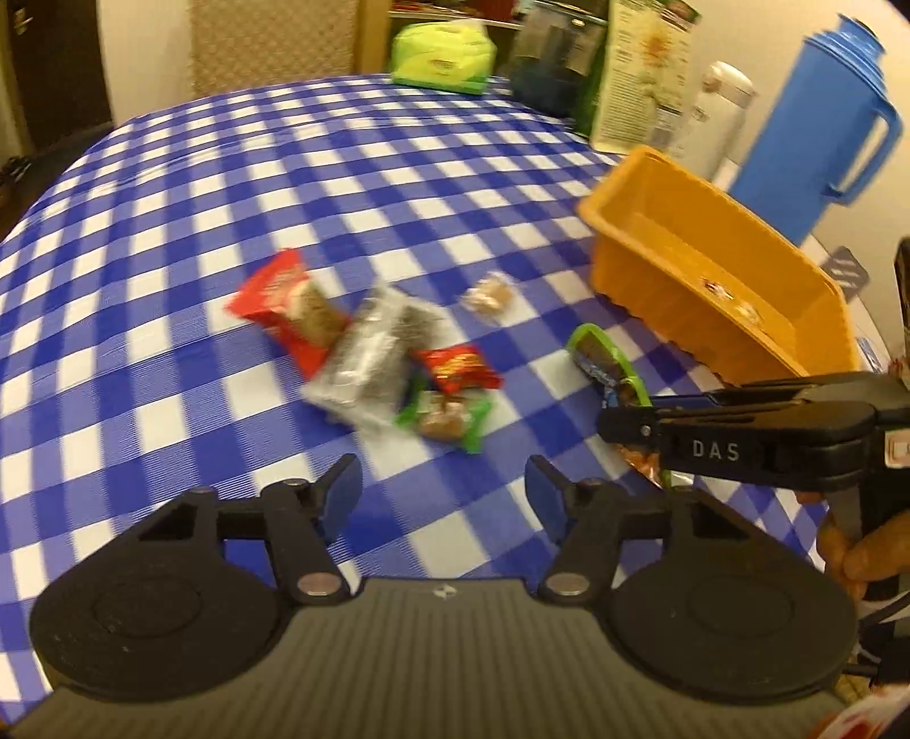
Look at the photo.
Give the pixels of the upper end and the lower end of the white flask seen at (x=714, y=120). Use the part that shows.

(x=737, y=68) and (x=689, y=171)

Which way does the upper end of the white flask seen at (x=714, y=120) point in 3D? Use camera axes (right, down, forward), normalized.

(0.16, -0.57, -0.81)

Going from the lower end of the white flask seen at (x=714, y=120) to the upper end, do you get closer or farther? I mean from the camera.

Closer.

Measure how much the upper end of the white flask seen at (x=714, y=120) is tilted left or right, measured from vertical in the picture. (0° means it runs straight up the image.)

Right by 25°.

